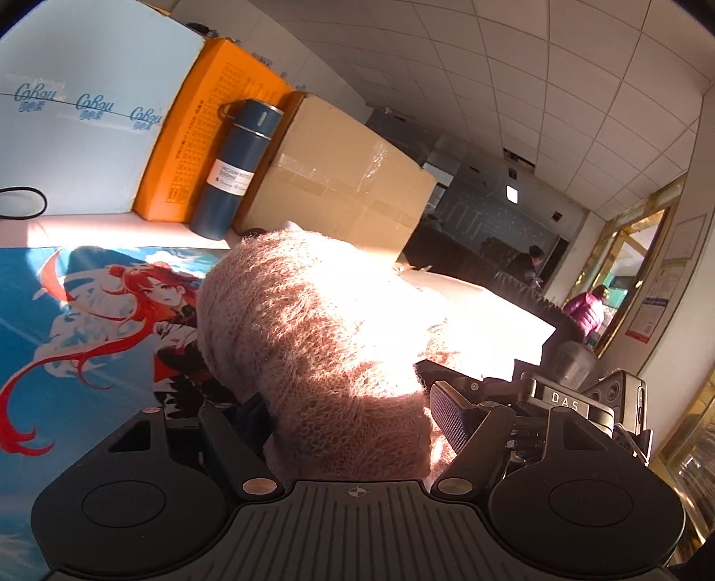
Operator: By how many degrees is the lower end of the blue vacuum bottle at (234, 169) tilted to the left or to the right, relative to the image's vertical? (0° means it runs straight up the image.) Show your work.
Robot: Ends: lower (205, 237); upper (268, 103)
Result: 25 deg left
